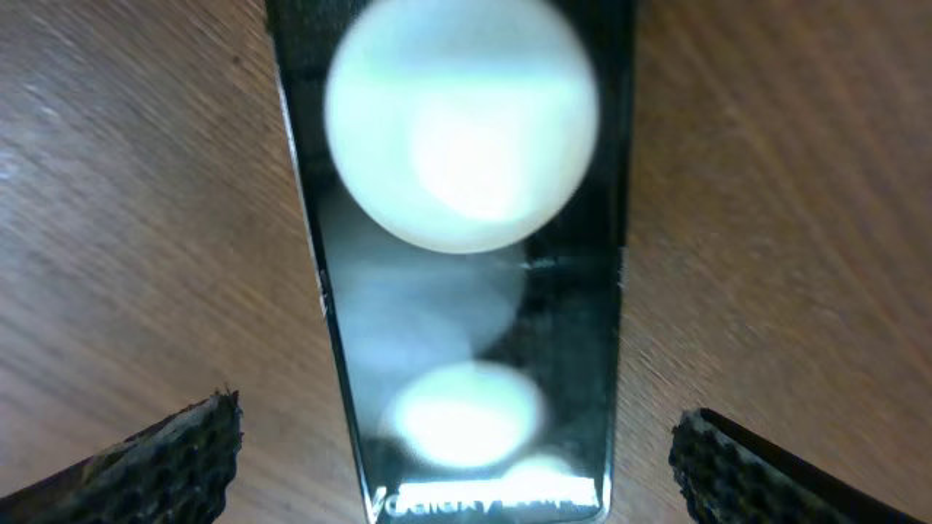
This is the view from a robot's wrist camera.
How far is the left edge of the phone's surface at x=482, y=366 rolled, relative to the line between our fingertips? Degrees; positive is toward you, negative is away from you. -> 2
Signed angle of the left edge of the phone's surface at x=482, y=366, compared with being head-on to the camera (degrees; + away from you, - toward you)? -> -4
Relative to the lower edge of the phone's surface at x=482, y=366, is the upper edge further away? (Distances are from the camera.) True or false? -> False.
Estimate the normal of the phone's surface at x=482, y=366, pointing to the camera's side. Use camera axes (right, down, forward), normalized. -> (0.02, 0.34, -0.94)
